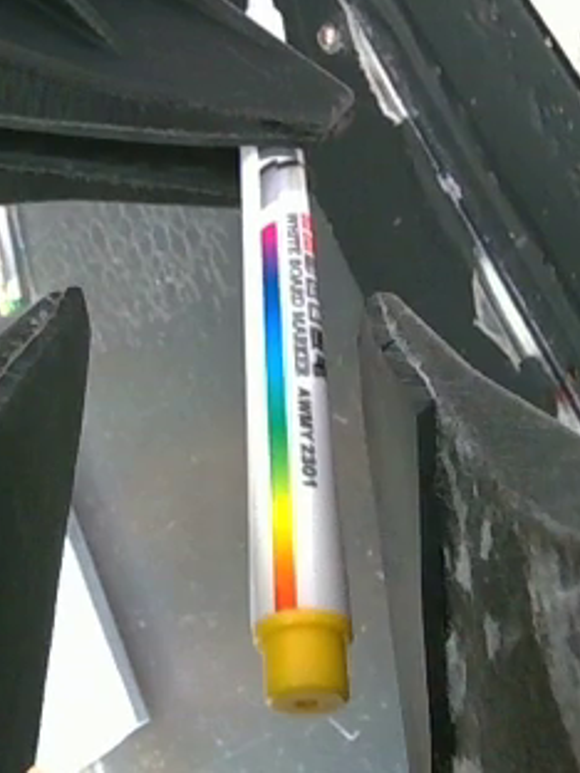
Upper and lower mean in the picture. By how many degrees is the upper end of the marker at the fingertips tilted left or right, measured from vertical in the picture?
3° left.
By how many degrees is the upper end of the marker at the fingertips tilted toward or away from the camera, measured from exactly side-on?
38° away from the camera.
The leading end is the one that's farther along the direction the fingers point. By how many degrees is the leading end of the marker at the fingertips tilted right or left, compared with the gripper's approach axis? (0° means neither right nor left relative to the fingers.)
1° left.
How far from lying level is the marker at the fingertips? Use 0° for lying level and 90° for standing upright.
30°.
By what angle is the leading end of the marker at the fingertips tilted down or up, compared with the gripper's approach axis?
8° down.
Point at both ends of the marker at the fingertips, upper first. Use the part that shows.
273,148 and 306,713
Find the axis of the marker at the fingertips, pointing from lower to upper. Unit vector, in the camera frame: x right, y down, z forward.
[-0.05, -0.80, 0.60]
